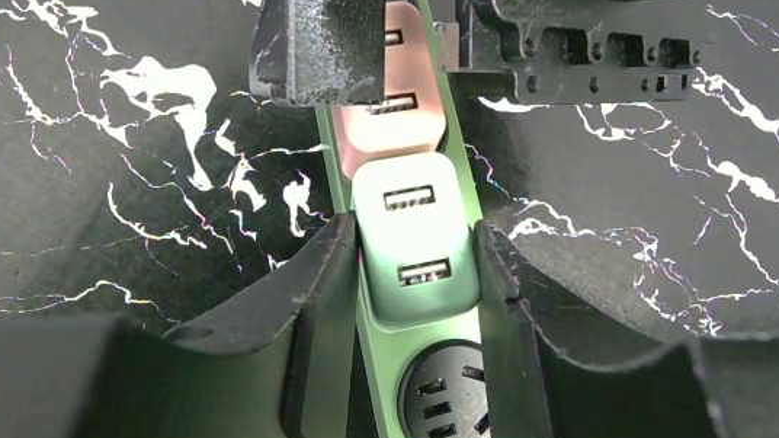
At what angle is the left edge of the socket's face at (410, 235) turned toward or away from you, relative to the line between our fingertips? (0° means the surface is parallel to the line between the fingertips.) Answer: 6° toward me
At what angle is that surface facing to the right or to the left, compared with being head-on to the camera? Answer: 4° to the right
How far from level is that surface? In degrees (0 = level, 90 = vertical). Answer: 5°
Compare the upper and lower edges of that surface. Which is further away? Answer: The upper edge
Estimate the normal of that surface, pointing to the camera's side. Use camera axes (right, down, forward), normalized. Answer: (0.04, -0.20, -0.98)
